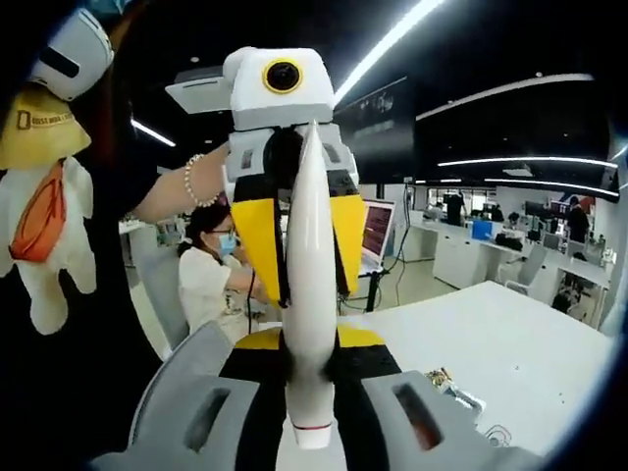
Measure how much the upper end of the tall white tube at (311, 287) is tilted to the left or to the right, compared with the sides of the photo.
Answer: Right by 1 deg
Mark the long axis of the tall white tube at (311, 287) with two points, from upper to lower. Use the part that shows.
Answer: (313, 122) and (309, 448)
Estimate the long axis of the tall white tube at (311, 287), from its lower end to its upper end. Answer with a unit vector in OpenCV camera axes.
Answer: [0.01, -1.00, 0.00]
